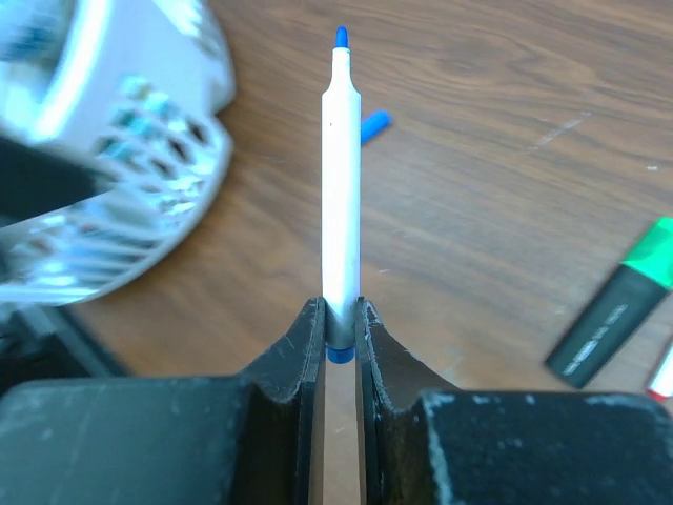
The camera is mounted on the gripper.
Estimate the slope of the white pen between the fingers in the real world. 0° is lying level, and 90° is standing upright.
16°

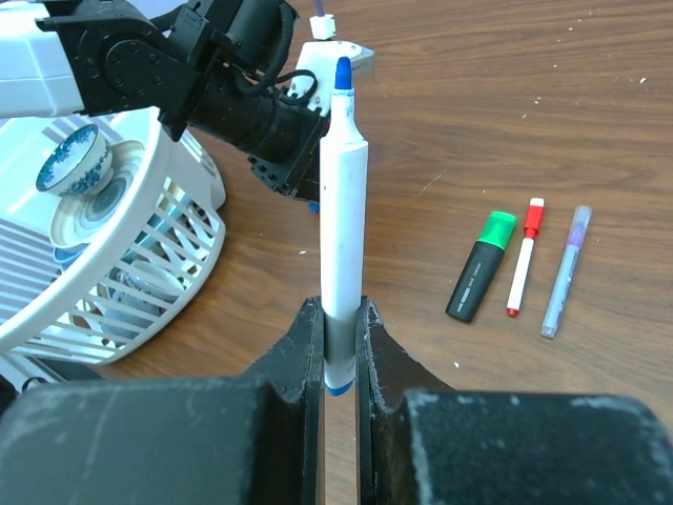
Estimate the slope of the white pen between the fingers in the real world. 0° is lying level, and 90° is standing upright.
48°

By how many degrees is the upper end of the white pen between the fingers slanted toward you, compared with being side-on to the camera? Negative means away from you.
29

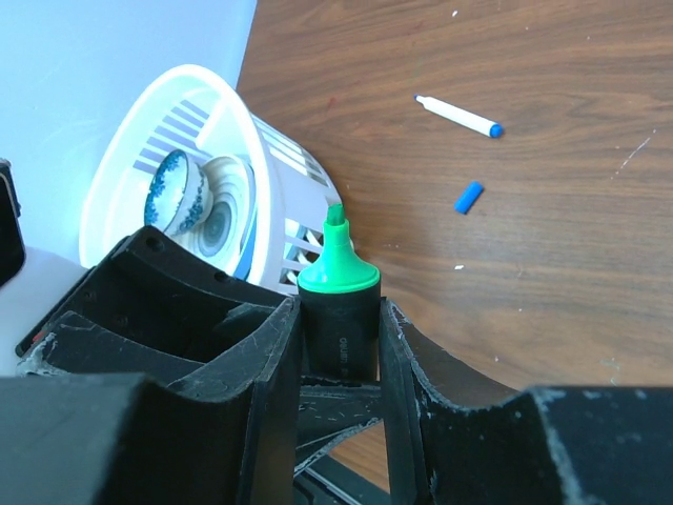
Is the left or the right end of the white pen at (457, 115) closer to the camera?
the right end

